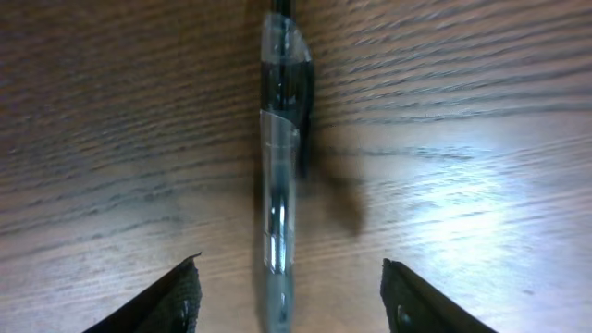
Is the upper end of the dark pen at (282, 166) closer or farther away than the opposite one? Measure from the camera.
Closer.
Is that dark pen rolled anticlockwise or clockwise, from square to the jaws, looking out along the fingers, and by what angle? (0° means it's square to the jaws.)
Clockwise by 2°.
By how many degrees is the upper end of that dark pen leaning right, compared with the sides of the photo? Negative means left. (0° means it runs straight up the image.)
2
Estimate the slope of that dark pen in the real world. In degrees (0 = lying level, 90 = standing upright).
0°.
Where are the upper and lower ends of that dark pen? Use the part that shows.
(288, 0) and (276, 332)
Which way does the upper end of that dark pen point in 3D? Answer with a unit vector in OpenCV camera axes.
(0.05, -0.91, -0.41)
